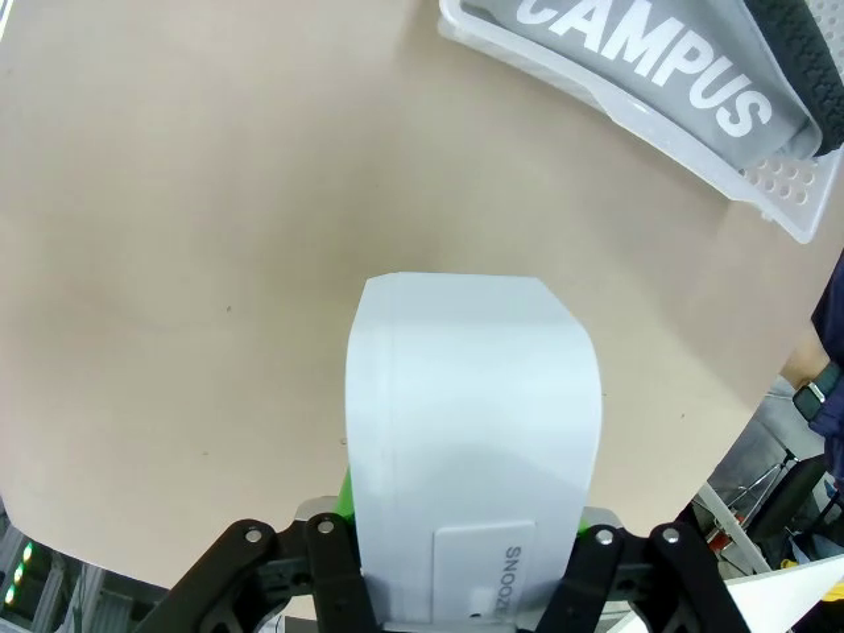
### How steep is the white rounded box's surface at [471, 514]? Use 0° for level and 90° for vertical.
12 degrees.

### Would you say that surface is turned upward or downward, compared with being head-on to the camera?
Downward.

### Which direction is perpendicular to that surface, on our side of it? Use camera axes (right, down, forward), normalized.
[0.06, 0.24, -0.97]

